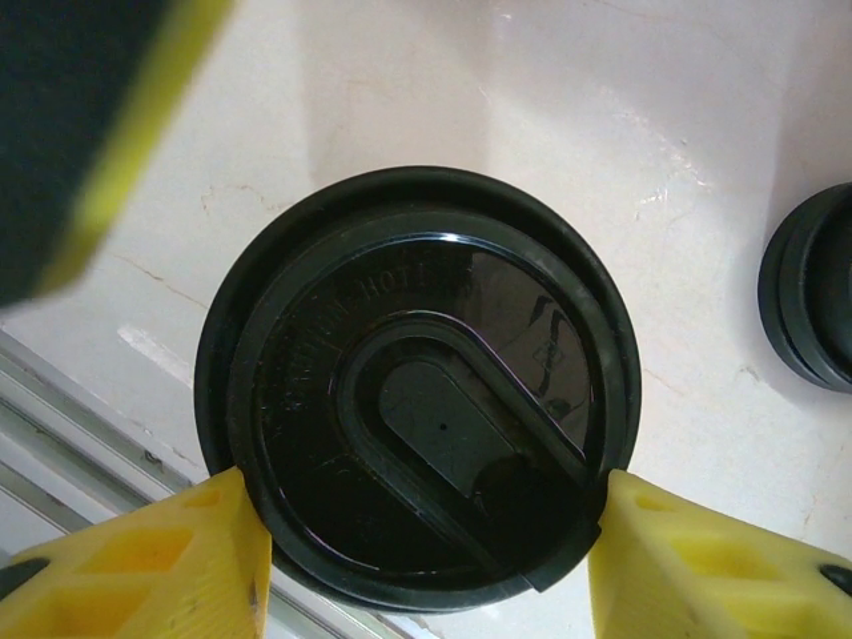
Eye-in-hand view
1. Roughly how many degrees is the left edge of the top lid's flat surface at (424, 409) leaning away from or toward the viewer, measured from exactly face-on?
Toward the viewer by 1 degree
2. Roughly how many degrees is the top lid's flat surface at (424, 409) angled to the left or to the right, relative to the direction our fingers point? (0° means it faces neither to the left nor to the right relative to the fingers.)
To the right by 1 degree
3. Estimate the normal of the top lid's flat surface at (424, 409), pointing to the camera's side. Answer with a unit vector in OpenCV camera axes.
x=0.01, y=0.01, z=-1.00
